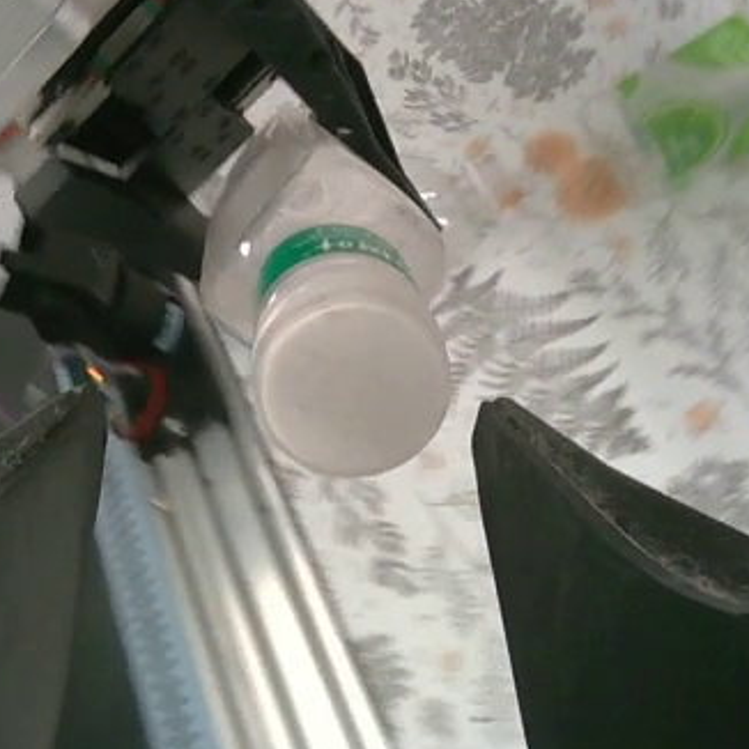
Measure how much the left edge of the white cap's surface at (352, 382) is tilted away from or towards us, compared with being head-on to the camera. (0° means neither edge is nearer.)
4° towards.

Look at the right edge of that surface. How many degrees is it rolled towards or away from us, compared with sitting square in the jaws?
1° away.

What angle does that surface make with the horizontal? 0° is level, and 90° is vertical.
50°.

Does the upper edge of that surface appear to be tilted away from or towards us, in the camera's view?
Towards.

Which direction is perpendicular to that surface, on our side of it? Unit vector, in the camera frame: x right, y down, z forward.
(0.10, 0.29, -0.95)

